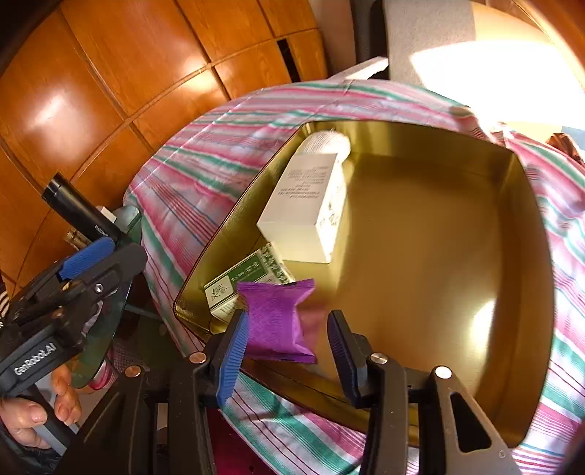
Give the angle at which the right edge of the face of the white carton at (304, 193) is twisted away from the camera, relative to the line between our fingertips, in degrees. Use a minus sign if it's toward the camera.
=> -18
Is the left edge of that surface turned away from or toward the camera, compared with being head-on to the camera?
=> away
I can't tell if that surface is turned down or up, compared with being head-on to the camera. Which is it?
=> up
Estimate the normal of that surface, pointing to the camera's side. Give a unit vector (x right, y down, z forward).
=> [-0.29, -0.60, -0.74]
